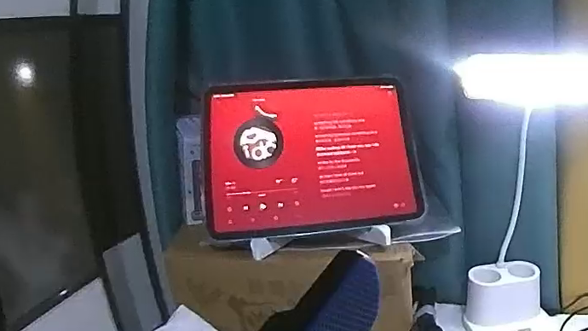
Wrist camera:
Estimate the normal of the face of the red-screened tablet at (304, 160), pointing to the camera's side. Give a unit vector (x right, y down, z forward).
[-0.04, -0.34, -0.94]
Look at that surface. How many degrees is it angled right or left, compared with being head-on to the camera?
1° left
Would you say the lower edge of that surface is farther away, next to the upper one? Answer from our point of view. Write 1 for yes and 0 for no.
0
